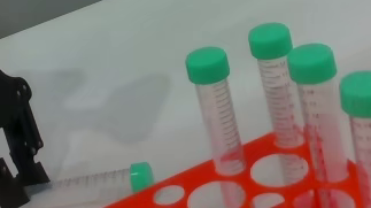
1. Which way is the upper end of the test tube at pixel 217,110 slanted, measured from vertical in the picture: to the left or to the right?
Left.
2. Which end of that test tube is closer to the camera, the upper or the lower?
Upper.
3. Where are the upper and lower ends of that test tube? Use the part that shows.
204,48 and 230,174
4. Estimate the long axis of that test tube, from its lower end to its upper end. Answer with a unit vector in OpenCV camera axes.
x=-0.18, y=-0.79, z=-0.59
